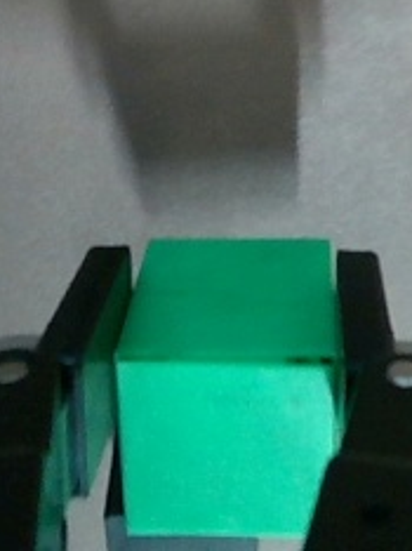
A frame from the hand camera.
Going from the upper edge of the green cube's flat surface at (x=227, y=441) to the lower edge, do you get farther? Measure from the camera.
Yes.
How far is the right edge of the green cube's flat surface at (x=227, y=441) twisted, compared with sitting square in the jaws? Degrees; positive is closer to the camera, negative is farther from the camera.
0
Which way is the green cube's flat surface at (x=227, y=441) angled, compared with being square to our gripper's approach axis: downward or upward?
Downward.
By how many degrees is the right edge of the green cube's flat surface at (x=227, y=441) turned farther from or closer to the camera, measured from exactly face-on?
Closer to the camera by 4°.
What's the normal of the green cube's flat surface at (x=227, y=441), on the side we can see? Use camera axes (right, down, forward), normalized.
[-0.08, 0.51, -0.86]
